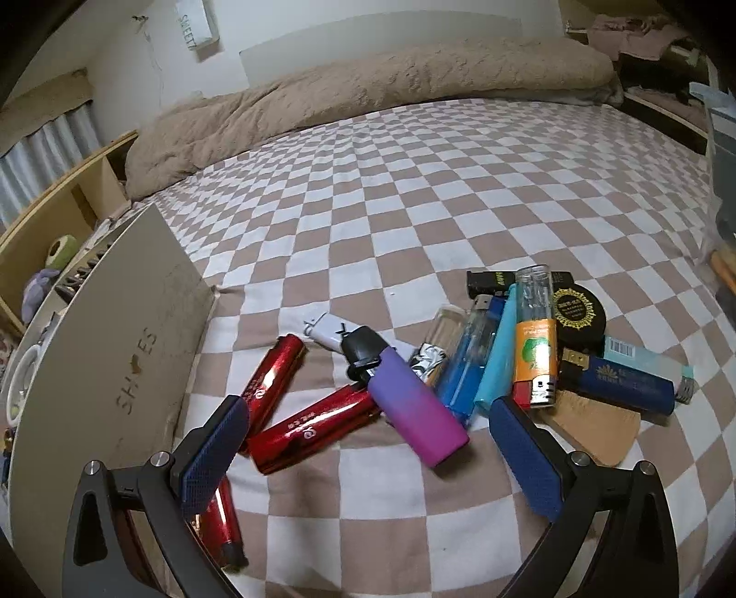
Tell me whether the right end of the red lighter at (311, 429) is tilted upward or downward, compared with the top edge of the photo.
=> Up
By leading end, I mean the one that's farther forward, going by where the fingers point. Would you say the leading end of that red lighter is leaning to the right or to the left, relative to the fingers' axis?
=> Right
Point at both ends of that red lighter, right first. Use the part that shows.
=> (369, 393) and (252, 463)
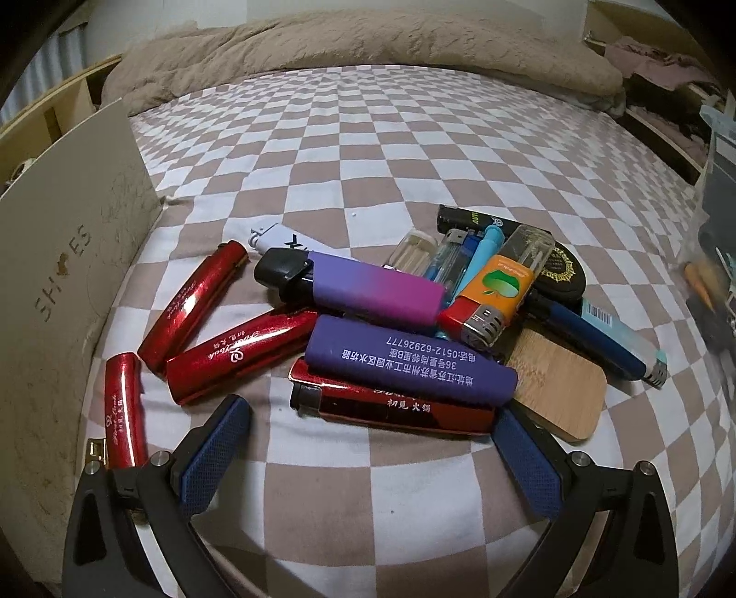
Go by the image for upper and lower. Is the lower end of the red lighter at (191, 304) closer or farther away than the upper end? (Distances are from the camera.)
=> Closer
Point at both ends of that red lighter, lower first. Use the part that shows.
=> (147, 367) and (241, 245)
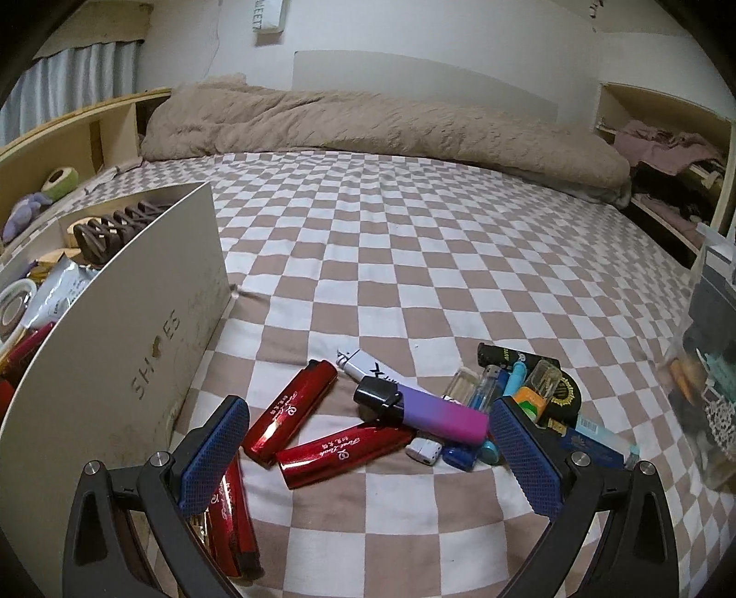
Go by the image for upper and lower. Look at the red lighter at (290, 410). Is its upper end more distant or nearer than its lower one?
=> More distant
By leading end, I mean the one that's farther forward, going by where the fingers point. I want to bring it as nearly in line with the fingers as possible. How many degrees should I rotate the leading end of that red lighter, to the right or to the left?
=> Turn it 32 deg left
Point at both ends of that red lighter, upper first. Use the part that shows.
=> (330, 363) and (250, 457)
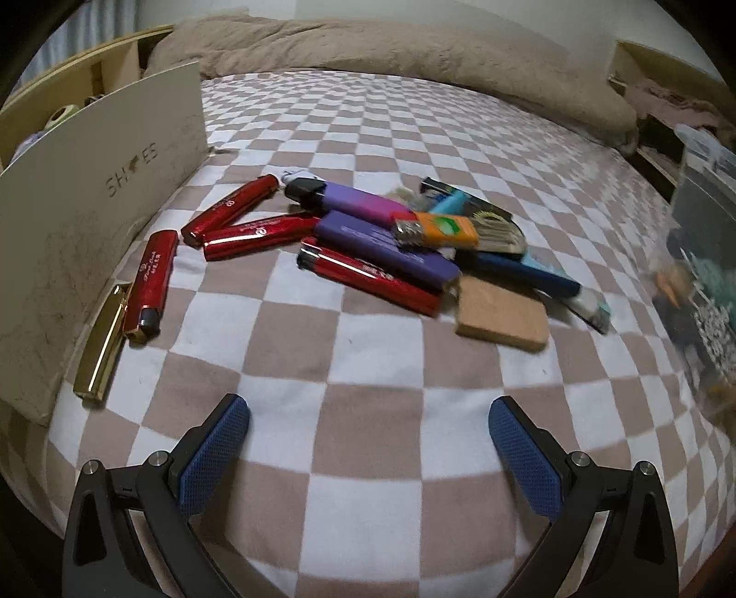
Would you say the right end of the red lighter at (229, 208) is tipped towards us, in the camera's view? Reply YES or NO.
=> NO
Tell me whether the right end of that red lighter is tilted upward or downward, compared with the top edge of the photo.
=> Up
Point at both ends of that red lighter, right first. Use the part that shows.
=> (277, 179) and (183, 240)
